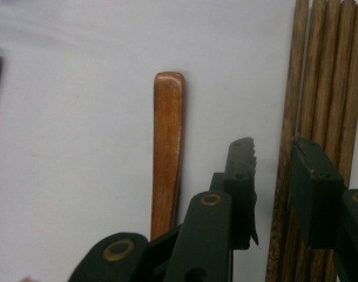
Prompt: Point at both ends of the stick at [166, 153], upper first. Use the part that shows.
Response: [168, 72] and [164, 238]

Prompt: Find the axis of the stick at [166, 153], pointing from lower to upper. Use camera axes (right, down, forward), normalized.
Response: x=0.03, y=-1.00, z=0.05

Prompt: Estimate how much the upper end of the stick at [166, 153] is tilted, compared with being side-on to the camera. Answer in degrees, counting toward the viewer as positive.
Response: 0

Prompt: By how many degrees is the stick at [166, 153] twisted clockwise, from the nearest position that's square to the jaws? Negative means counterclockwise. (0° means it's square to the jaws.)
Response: 0

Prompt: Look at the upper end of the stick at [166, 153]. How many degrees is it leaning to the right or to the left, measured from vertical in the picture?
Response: 2 deg right

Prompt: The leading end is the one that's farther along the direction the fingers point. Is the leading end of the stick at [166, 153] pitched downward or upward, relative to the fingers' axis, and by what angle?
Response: 69 deg up

